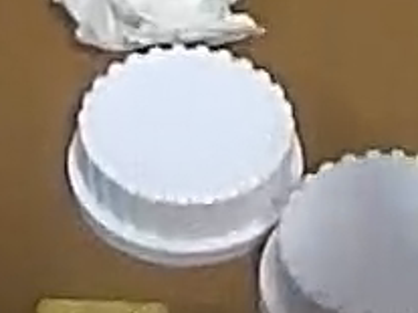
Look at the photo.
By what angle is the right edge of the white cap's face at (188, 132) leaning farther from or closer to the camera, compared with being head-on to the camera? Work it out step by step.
Normal (right, down, forward): (0.03, -0.61, -0.79)
Result: 2 degrees farther
